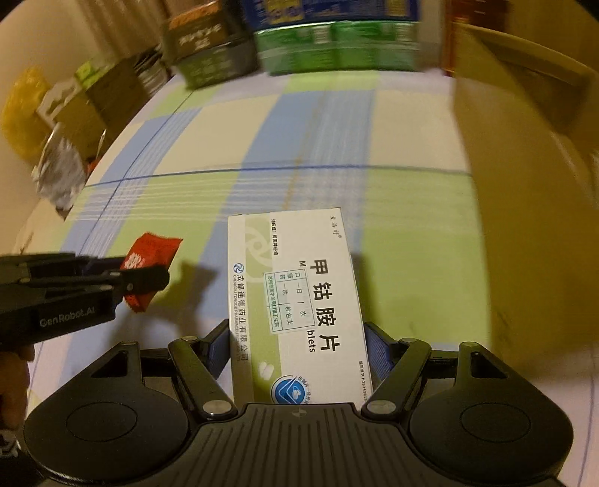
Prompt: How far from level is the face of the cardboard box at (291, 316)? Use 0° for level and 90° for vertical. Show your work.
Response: Normal (right, down, forward): (0.05, -0.47, -0.88)
Up: (-0.20, -0.53, -0.83)
Result: 15°

